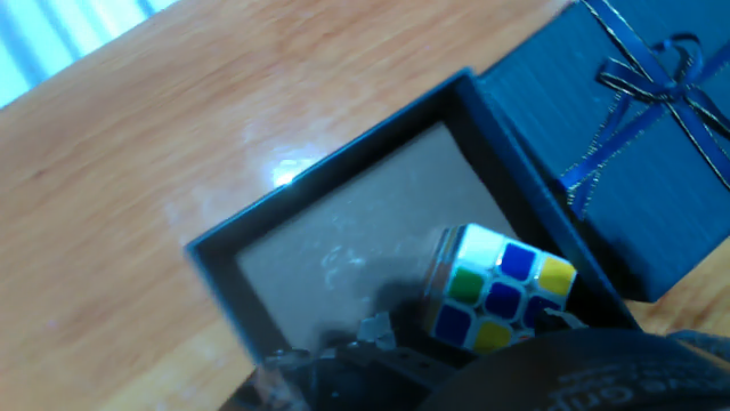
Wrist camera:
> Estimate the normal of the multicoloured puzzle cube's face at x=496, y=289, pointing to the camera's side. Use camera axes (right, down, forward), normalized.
x=0.03, y=-0.10, z=-0.99
